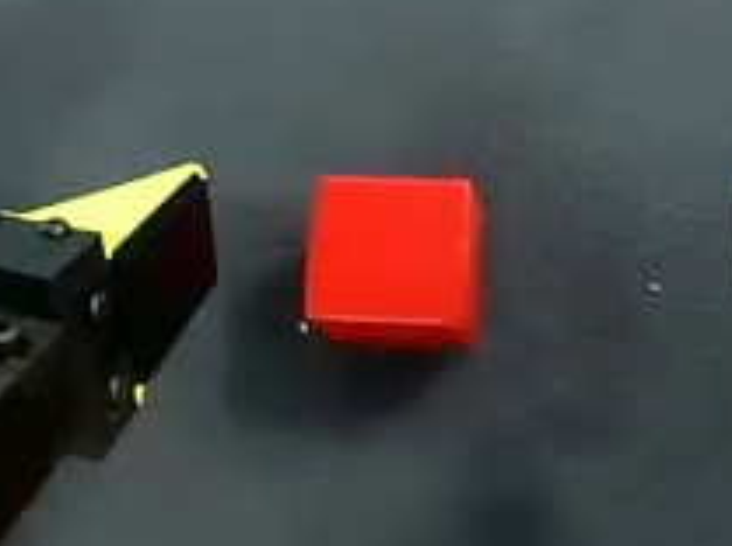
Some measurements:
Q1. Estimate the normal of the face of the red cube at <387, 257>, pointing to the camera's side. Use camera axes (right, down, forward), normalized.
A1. x=-0.19, y=-0.23, z=-0.95

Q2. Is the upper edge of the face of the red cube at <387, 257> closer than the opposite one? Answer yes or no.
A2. No

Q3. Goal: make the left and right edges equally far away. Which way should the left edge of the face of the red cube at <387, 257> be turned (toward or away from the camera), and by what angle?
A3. Turn it toward the camera by 10°

